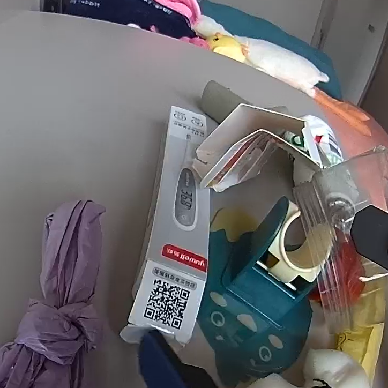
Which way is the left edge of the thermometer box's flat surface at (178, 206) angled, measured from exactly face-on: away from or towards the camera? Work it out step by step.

Normal (right, down, forward): (0.38, -0.71, -0.59)
Result: Towards.

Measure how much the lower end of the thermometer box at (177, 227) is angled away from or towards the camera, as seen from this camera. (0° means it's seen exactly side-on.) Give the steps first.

Ends: lower (160, 348); upper (180, 106)
Axis, upper to lower (right, down, forward): (-0.02, 0.65, -0.76)
Result: Towards by 51°.

